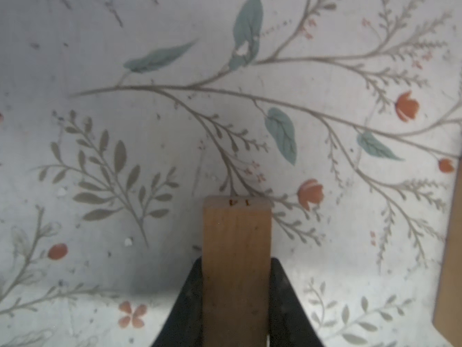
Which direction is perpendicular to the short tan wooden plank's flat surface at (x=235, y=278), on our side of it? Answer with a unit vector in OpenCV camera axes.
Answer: x=0.03, y=0.21, z=-0.98
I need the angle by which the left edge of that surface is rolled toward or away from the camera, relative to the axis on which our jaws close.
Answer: Toward the camera by 2 degrees.
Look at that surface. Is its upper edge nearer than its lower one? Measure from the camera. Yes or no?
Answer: Yes.
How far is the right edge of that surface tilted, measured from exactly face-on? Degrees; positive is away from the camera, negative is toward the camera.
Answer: 3
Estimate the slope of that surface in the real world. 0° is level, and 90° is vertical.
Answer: 2 degrees.
